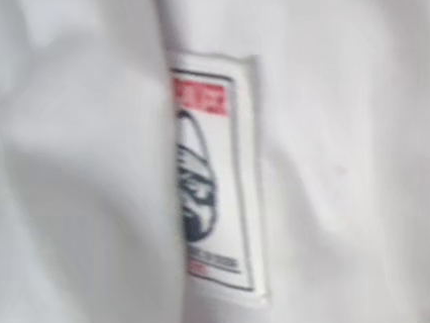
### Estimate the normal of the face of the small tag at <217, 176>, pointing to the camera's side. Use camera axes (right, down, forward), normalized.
[-0.79, 0.23, -0.57]

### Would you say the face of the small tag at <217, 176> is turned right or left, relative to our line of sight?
left

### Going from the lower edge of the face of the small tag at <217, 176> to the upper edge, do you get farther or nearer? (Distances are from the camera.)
nearer

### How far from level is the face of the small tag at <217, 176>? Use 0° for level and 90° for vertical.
2 degrees

